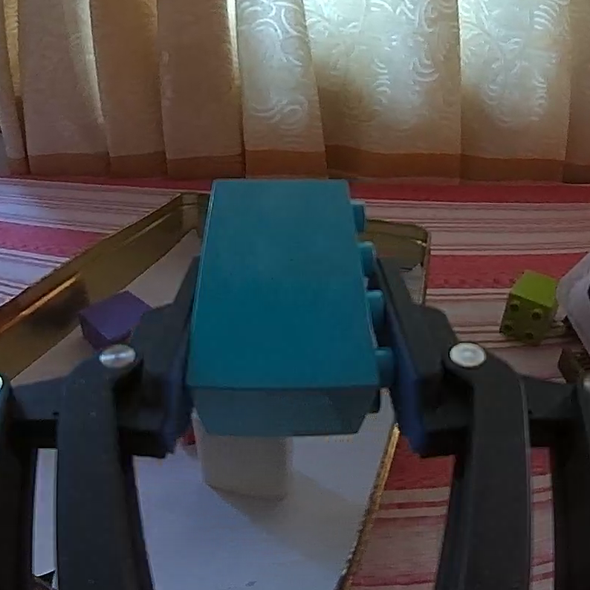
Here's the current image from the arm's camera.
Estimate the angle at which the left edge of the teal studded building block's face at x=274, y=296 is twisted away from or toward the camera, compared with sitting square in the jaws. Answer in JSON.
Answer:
{"direction": "toward", "degrees": 1}
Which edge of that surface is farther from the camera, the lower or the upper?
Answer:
Upper.
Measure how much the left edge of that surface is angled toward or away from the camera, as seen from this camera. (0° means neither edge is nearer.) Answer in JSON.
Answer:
{"direction": "none", "degrees": 0}
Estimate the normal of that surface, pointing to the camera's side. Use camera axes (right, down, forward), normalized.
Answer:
[0.04, -0.56, -0.83]
